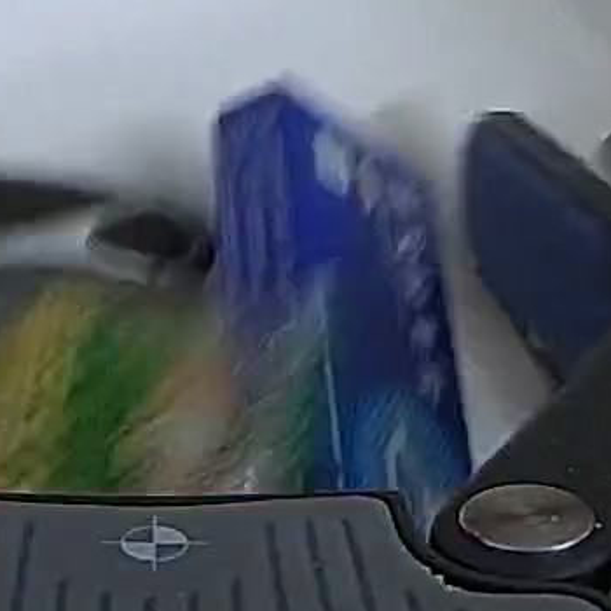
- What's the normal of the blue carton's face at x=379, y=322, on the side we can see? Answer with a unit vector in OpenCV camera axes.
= x=0.74, y=-0.35, z=-0.58
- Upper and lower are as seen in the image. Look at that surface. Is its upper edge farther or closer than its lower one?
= Farther
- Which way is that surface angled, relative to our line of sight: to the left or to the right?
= Right
